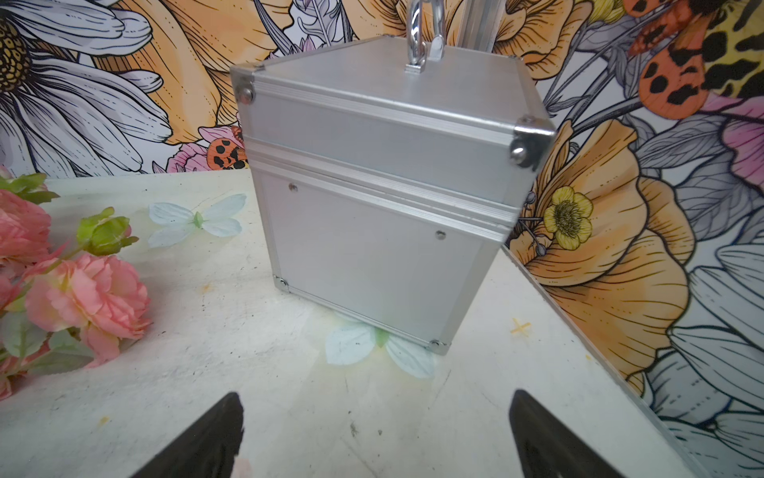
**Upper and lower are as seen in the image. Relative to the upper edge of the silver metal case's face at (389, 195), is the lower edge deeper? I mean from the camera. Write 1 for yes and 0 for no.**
1

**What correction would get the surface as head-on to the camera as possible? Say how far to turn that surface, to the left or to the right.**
Turn it to the right by 20°

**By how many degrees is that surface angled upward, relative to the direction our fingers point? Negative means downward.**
-13

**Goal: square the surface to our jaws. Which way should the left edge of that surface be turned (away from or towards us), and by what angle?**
Turn it towards us by 20°

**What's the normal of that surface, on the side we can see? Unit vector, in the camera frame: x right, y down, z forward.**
x=-0.33, y=0.56, z=-0.76

